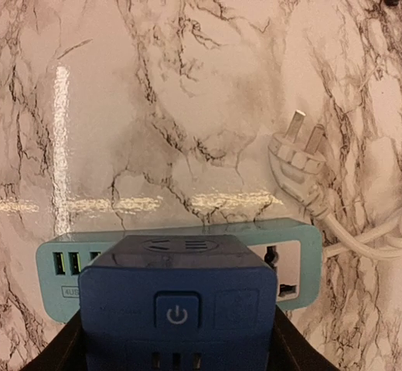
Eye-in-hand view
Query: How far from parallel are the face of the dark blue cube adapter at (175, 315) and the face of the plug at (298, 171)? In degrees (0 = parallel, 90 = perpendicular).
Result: 0 degrees
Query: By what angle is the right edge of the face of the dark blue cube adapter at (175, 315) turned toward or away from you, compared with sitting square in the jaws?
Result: toward by 3 degrees
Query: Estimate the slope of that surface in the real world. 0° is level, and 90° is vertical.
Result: 1 degree
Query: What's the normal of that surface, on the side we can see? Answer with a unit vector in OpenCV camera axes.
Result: (0.07, 0.00, -1.00)
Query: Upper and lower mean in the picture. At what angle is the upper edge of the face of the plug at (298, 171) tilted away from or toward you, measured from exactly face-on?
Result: away by 3 degrees
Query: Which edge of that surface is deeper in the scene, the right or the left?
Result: right
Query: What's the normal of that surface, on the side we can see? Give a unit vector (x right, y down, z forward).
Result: (0.07, 0.00, -1.00)
